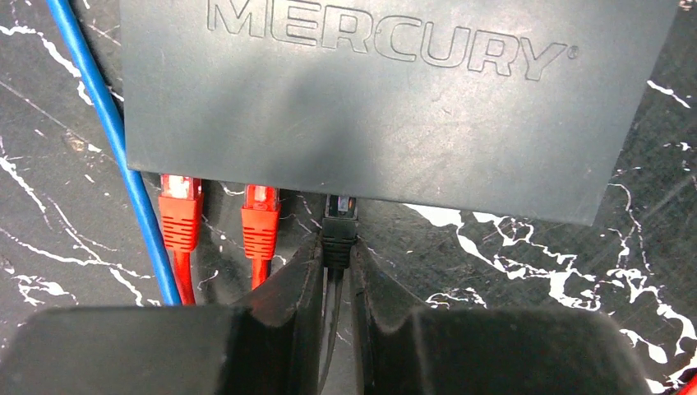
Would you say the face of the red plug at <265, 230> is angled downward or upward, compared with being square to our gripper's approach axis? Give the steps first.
Normal (right, down, forward): [0.09, 0.43, -0.90]
Fingers: [-0.01, -0.76, 0.65]
Result: up
